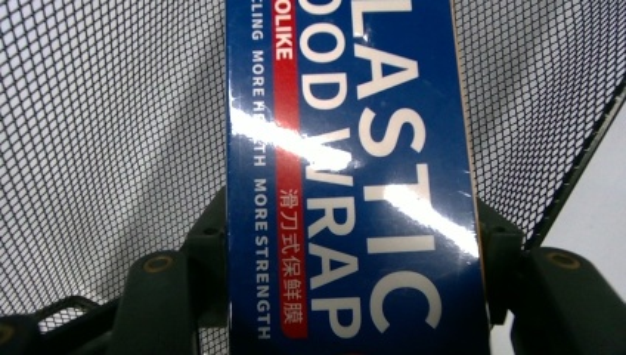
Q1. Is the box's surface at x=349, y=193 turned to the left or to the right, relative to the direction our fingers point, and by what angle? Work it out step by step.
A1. Normal (right, down, forward): [0.01, -0.11, -0.99]
Fingers: [-0.01, -0.31, 0.95]
Result: 0°

